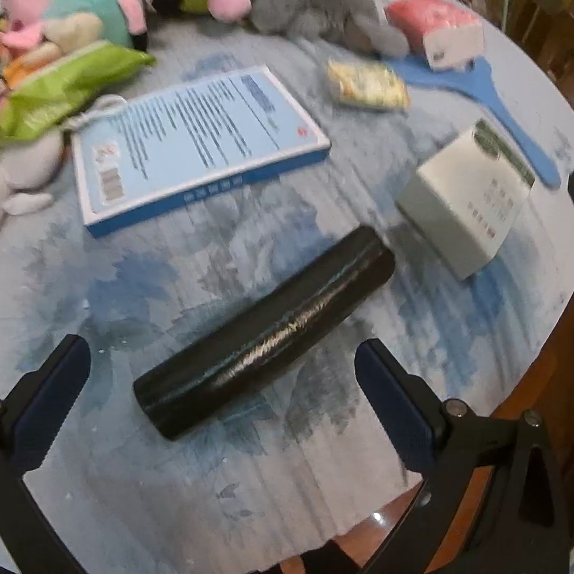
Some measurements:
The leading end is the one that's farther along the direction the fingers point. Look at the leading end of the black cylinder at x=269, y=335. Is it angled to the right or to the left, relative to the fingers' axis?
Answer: Right
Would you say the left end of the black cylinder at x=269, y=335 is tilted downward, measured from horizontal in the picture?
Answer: Yep
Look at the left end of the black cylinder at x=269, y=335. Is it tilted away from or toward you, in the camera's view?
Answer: Toward
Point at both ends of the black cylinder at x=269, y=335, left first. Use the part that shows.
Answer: x=148, y=419 and x=382, y=239
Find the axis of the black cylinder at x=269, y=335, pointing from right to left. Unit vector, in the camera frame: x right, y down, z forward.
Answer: x=-0.76, y=0.58, z=-0.30
